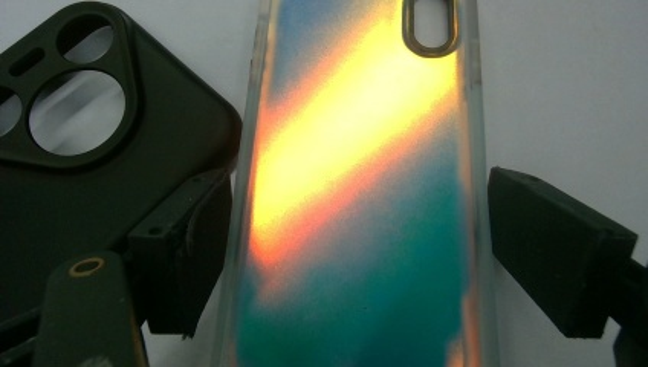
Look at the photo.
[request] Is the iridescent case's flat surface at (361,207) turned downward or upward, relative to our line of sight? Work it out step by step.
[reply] Normal (right, down, forward): [-0.01, -0.24, -0.97]
Result: Upward.
